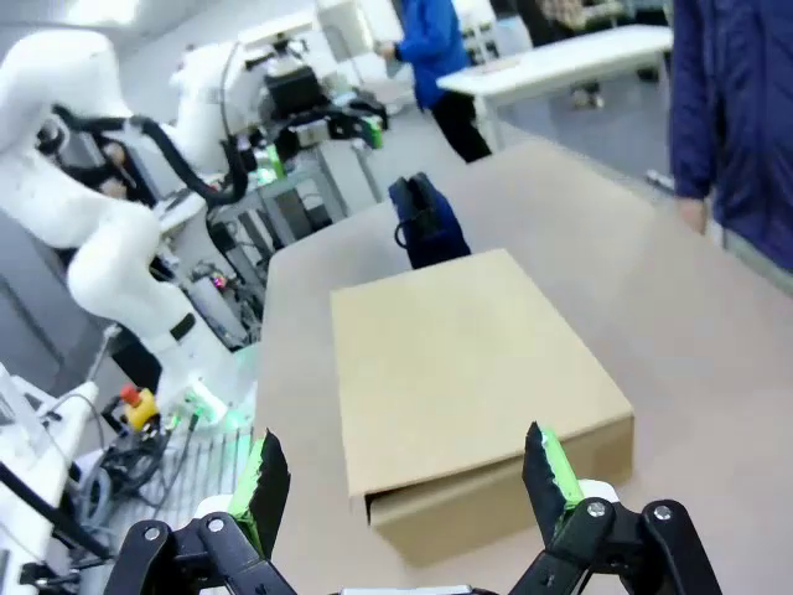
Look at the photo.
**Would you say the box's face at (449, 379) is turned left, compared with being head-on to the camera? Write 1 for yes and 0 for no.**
1

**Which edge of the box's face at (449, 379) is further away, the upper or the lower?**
The upper edge.

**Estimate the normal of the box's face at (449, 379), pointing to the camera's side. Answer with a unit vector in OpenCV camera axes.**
x=-0.19, y=-0.83, z=-0.52

